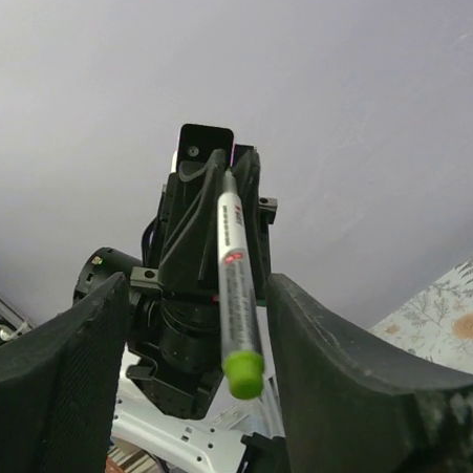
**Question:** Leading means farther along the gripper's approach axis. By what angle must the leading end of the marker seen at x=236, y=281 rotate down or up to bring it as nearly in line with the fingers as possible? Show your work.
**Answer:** Ends: upper x=225, y=170; lower x=247, y=399
Axis, lower to upper (right, down, forward): (-0.06, -0.53, 0.84)
Fingers: (-0.05, -0.78, 0.62)
Result: turn it 19 deg up

